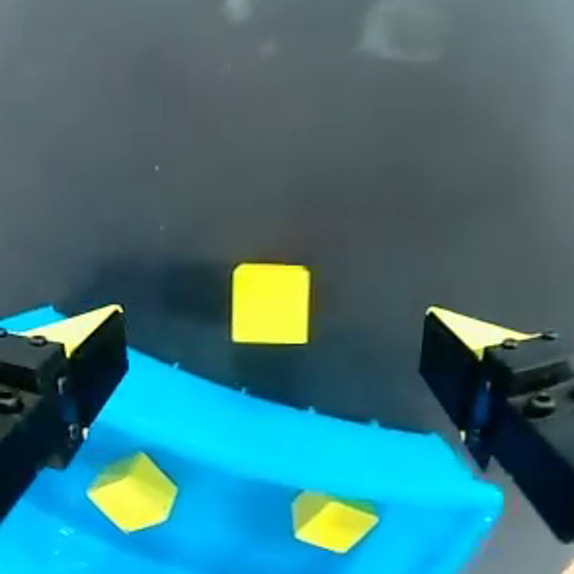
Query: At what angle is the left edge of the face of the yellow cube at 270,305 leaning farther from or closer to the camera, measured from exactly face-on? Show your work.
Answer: Normal (right, down, forward): [0.05, 0.09, -0.99]
Result: Closer by 1°
